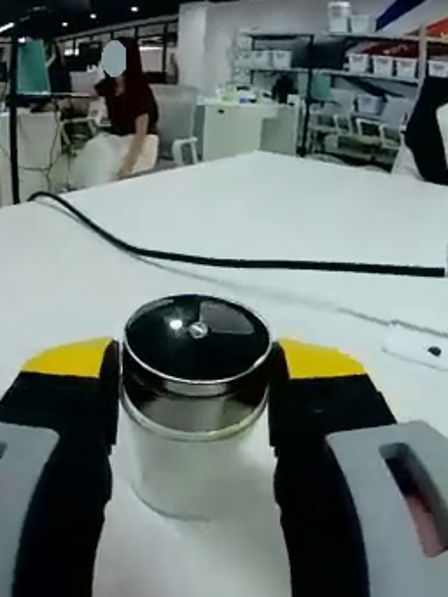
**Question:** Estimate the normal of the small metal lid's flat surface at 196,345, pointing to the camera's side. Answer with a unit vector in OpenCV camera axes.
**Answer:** x=0.11, y=-0.76, z=-0.64

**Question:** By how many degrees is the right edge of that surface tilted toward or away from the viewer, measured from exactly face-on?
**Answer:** 6° away

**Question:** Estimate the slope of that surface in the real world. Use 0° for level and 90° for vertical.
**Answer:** 7°

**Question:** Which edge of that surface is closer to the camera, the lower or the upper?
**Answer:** lower

